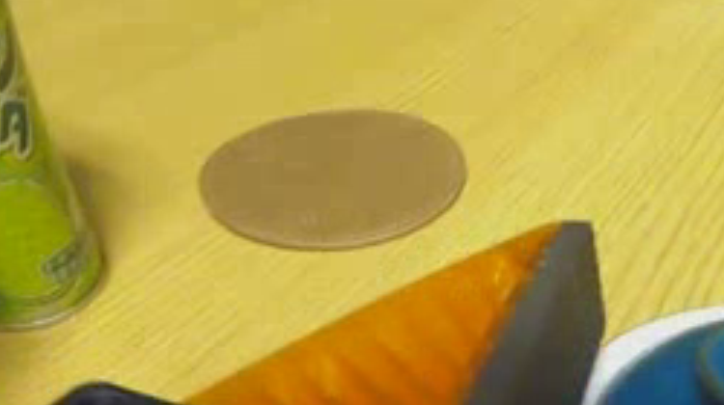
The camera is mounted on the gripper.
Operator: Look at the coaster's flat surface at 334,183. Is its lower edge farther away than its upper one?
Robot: No
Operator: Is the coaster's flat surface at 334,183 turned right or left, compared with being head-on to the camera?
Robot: Left
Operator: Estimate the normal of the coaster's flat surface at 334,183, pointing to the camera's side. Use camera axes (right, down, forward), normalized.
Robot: (-0.09, -0.83, -0.55)
